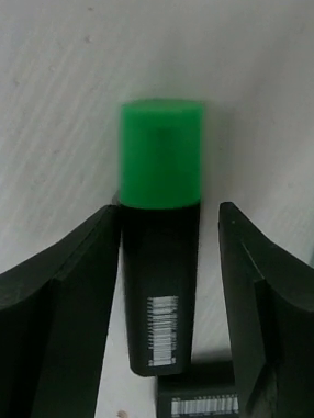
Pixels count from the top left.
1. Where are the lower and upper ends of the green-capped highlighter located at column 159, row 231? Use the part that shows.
column 157, row 375 and column 161, row 99
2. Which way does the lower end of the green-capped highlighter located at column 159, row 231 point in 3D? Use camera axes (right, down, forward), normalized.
x=-0.01, y=0.92, z=0.40
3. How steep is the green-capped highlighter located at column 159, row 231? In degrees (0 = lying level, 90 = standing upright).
2°
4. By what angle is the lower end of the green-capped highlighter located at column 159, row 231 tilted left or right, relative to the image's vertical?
Left by 1°
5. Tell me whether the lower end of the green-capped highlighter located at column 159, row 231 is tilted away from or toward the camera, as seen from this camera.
Away
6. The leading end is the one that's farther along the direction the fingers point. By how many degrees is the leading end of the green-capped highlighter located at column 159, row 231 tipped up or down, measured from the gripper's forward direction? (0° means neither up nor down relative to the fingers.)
Up by 57°
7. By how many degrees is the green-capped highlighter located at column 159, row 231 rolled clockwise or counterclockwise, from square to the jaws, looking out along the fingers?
Clockwise by 3°
